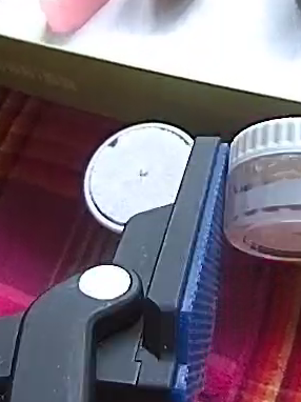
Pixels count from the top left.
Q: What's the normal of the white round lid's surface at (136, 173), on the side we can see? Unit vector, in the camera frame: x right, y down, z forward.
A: [-0.32, -0.46, -0.83]
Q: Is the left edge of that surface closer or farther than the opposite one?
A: Farther
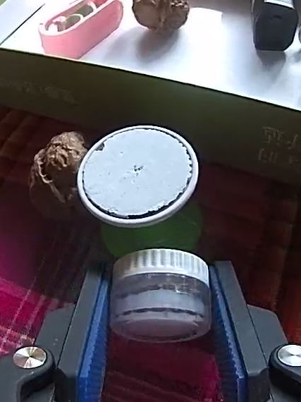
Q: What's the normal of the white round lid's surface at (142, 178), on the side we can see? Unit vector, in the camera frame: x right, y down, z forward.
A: [-0.15, -0.53, -0.83]
